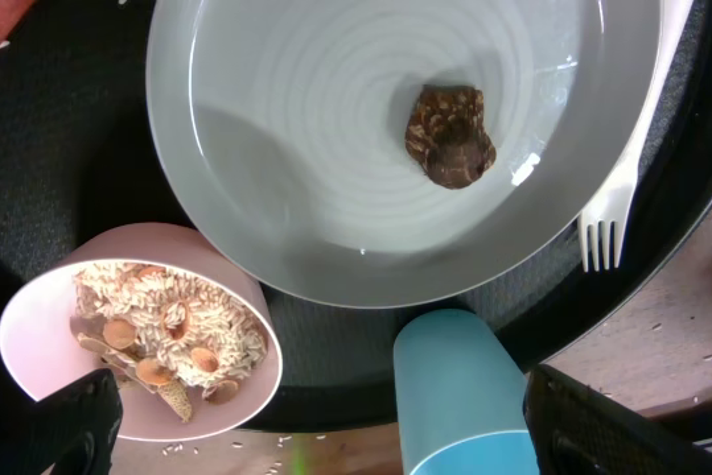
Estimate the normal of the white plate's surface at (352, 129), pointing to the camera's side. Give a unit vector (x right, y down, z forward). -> (0.12, 0.57, -0.82)
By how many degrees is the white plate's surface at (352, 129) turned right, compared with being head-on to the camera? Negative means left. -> 7
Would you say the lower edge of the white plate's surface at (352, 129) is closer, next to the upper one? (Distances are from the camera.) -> no
